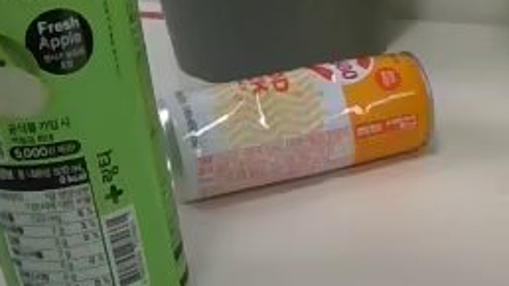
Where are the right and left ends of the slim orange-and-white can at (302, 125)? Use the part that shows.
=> (430, 97) and (168, 153)
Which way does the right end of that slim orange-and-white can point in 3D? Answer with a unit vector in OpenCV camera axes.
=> x=0.96, y=-0.22, z=0.19
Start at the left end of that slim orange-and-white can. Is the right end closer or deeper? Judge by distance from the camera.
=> deeper
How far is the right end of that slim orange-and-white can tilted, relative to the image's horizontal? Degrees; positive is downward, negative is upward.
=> -12
